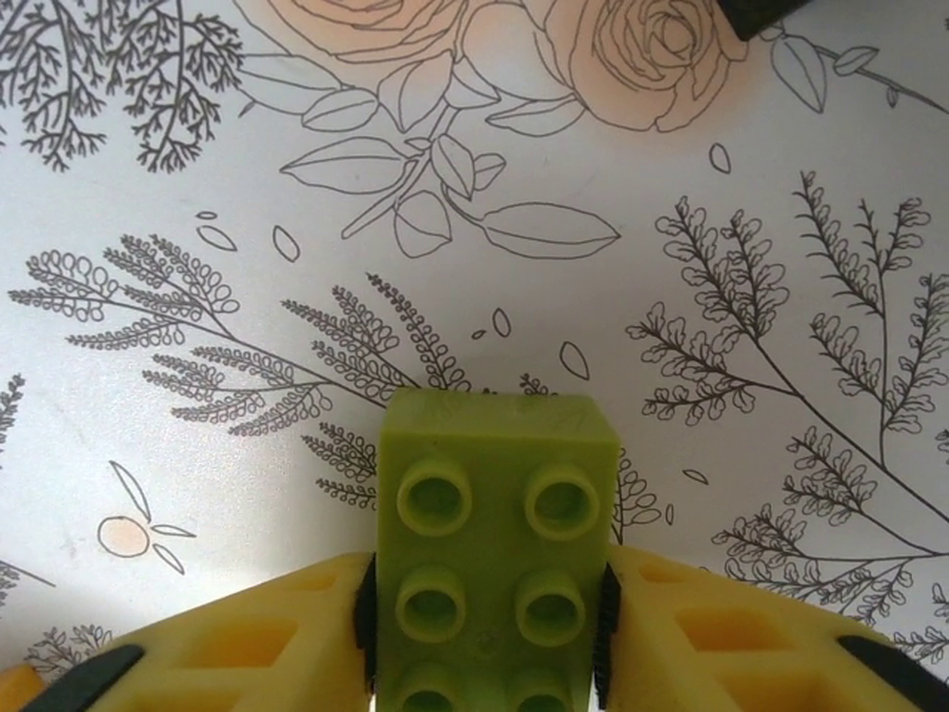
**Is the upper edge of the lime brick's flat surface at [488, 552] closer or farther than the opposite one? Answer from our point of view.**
closer

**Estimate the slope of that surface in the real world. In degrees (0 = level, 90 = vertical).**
2 deg

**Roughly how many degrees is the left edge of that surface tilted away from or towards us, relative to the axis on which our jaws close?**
0 deg

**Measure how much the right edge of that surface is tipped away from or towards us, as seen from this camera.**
away by 1 deg

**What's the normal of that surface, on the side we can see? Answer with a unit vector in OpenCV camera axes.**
[-0.01, 0.21, -0.98]

